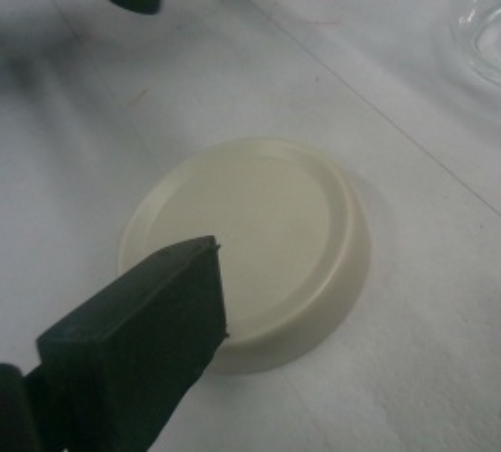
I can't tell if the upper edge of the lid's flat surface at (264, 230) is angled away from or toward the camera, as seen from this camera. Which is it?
away
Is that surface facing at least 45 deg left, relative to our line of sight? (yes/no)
no
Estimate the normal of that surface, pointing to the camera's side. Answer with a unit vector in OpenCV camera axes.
x=-0.36, y=-0.51, z=-0.78
